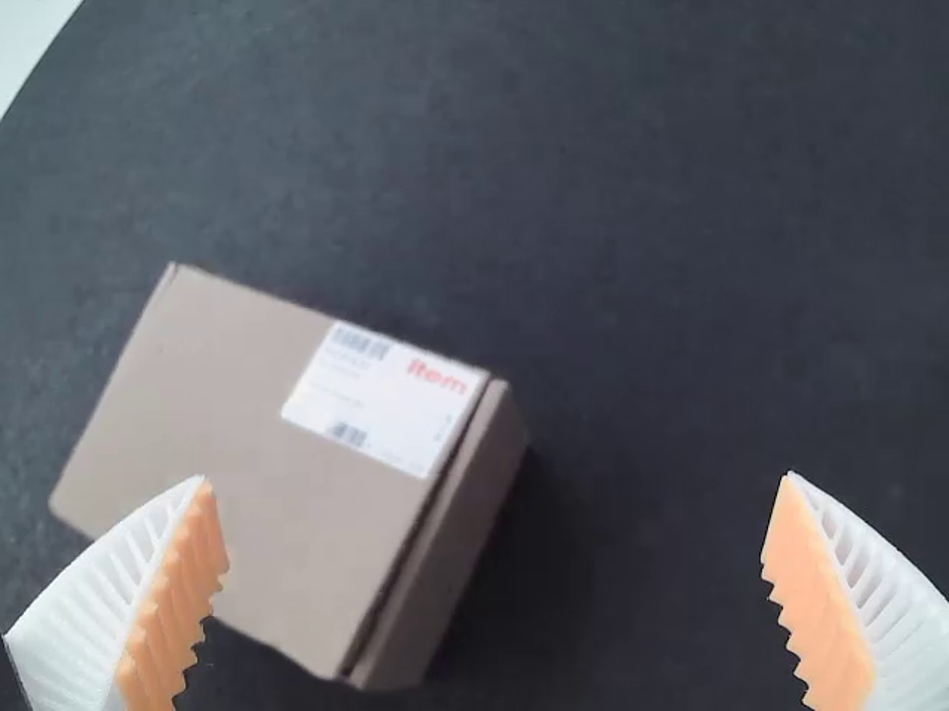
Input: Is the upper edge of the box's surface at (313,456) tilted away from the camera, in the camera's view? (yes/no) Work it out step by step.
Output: Normal (right, down, forward): x=-0.17, y=-0.43, z=-0.89
Result: yes
